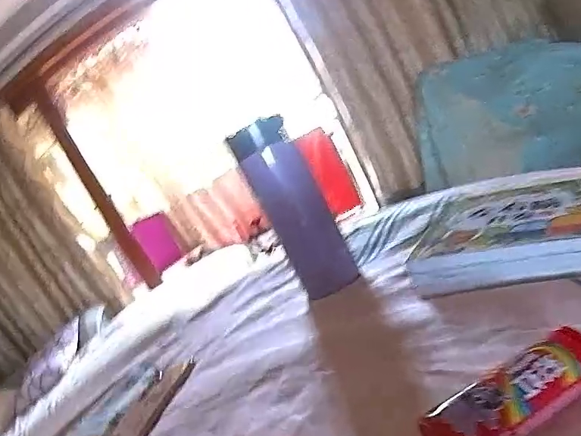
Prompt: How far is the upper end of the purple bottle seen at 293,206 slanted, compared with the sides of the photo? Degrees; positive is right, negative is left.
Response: -26

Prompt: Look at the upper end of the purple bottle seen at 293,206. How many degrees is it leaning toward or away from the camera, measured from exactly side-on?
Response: toward the camera by 3 deg

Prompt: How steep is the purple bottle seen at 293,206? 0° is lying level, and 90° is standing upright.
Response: 86 deg

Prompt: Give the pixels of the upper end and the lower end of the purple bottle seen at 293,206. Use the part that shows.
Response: 251,122 and 335,292

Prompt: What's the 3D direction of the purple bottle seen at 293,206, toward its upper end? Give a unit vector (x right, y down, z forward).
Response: [-0.43, -0.90, -0.07]

